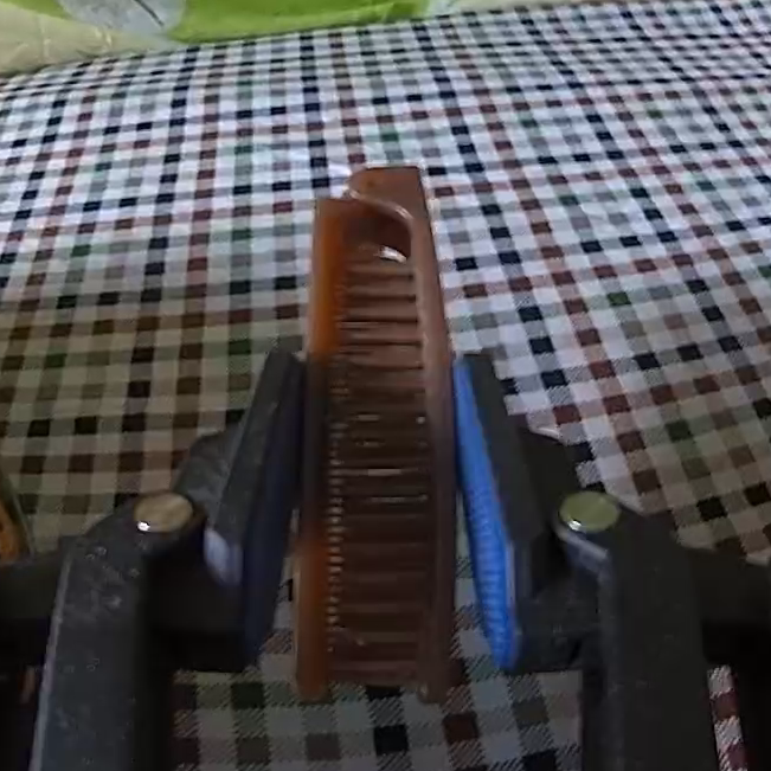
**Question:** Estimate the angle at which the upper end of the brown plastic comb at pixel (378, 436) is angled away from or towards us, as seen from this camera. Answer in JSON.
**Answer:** {"direction": "away", "degrees": 17}

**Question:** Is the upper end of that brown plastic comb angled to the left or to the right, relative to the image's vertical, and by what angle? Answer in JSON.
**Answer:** {"direction": "none", "degrees": 0}

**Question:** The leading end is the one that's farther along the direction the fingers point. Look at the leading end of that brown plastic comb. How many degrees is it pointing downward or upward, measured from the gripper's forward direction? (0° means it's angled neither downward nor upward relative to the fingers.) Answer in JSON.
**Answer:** {"direction": "up", "degrees": 40}

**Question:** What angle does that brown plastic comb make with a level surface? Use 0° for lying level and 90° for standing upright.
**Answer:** 17 degrees.

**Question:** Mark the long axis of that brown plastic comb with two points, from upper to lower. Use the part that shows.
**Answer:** (377, 168) and (380, 701)

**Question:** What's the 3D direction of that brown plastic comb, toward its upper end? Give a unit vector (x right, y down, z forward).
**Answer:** x=-0.01, y=-0.94, z=0.33

